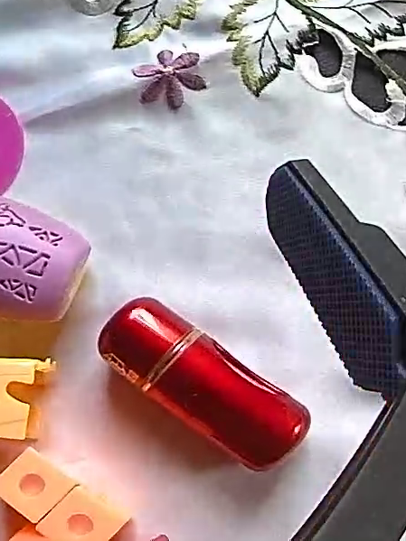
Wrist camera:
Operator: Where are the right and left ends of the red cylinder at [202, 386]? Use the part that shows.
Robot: [292, 452] and [114, 313]
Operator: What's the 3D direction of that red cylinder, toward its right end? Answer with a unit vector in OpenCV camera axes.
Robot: (0.77, 0.62, -0.13)
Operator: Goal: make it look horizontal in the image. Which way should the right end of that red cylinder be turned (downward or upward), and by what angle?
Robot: Turn it up by 38 degrees.
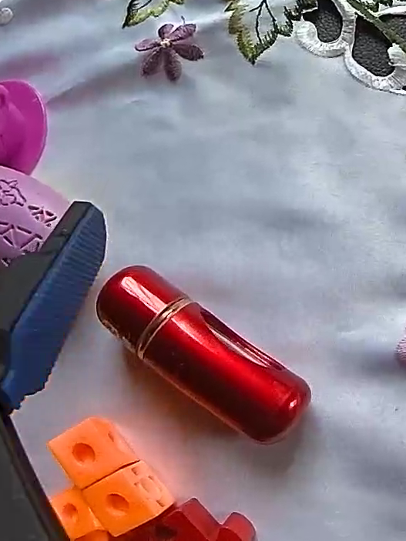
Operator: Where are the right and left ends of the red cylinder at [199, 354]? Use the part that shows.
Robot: [296, 422] and [109, 278]
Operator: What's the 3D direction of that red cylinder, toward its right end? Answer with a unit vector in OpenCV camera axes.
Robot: (0.76, 0.59, -0.26)
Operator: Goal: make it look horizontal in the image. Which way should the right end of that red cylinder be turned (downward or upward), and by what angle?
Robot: Turn it up by 38 degrees.
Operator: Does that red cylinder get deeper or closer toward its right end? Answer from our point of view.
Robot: Closer.
